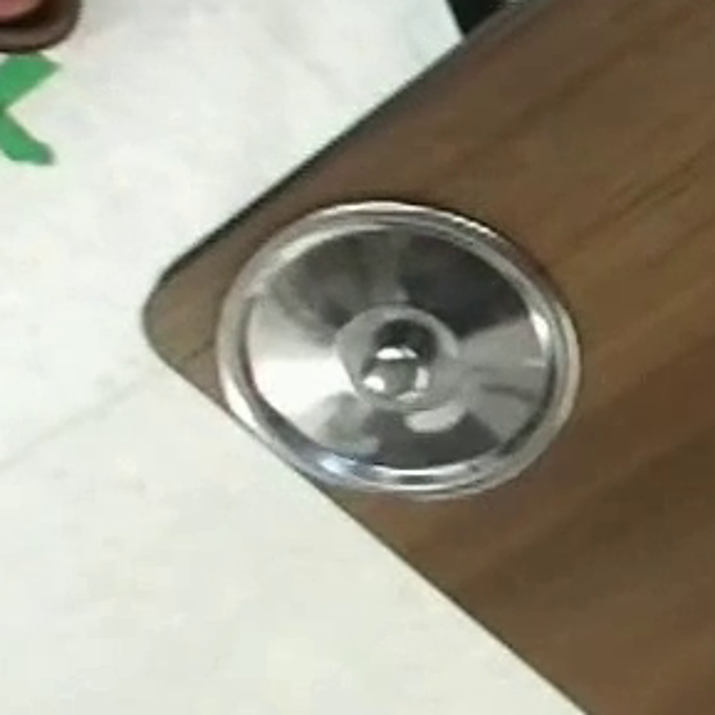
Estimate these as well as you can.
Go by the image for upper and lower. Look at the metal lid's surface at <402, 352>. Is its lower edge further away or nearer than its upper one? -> further away
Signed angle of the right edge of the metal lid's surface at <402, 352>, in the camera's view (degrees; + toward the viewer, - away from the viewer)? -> 11
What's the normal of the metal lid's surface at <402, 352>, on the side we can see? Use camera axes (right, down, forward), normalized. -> [-0.19, 0.48, -0.86]
